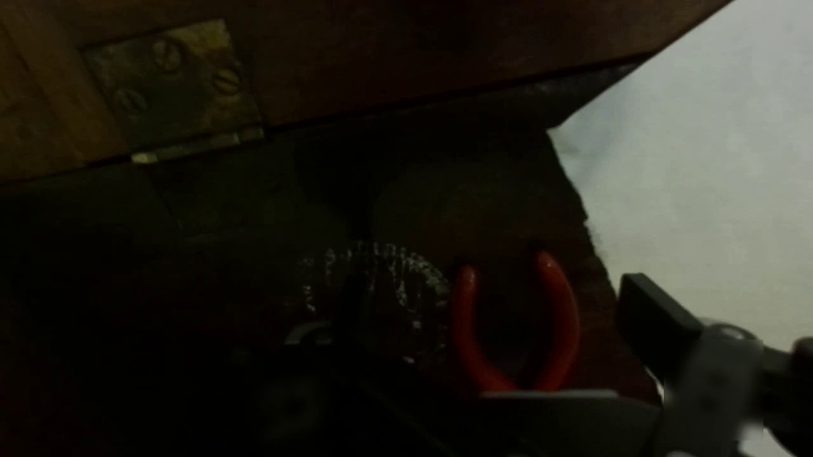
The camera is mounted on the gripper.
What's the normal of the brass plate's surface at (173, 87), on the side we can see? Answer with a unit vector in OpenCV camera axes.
[0.03, 0.54, -0.84]
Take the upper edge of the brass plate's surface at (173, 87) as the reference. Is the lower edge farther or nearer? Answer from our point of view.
Farther.
